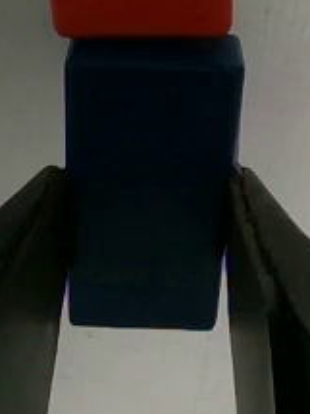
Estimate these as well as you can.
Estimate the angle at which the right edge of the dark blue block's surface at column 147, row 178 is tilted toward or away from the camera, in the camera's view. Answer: 3° toward
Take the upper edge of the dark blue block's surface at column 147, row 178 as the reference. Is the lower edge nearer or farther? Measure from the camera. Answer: farther
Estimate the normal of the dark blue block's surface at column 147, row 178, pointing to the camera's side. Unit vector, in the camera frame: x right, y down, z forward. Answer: x=-0.03, y=0.57, z=-0.82
